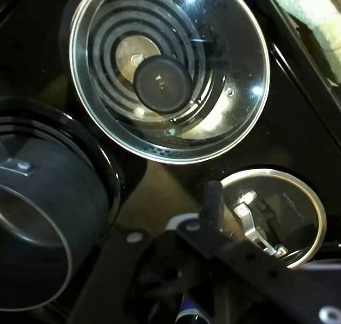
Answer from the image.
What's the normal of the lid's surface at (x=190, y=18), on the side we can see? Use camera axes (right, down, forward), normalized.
x=-0.15, y=0.49, z=-0.86
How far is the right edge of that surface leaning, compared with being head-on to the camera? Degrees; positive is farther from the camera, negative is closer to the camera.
-6
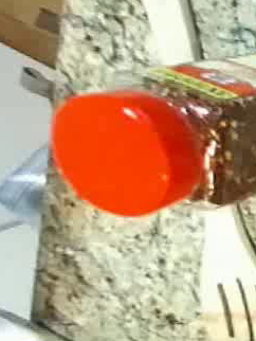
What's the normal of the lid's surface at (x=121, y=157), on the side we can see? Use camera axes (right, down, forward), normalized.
x=-0.65, y=0.26, z=-0.72
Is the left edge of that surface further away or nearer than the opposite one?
further away
